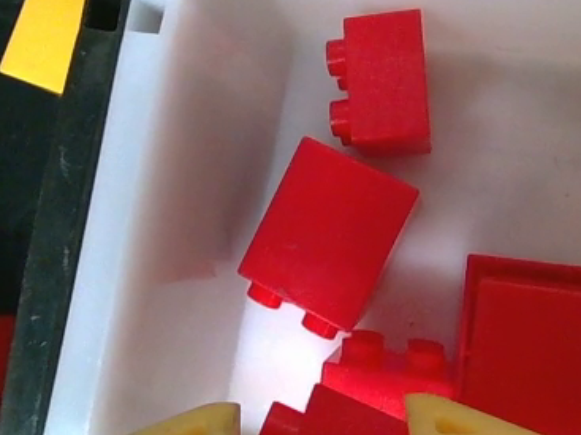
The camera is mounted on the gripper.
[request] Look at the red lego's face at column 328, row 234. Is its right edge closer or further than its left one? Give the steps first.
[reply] Normal (right, down, forward): (-0.20, -0.03, -0.98)
Result: Closer
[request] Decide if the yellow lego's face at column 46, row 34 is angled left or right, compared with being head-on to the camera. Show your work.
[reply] Normal (right, down, forward): (-0.24, -0.05, -0.97)
Result: Left
